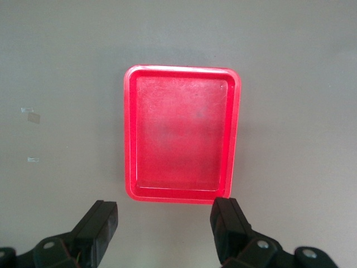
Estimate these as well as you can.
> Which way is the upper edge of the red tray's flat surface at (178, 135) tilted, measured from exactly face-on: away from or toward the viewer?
toward
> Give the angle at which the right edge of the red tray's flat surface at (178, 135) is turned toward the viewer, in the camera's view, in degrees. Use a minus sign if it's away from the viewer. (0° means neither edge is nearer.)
2
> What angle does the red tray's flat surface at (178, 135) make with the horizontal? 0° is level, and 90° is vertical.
0°
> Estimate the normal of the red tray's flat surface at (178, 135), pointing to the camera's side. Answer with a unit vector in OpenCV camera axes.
(-0.03, 0.21, -0.98)
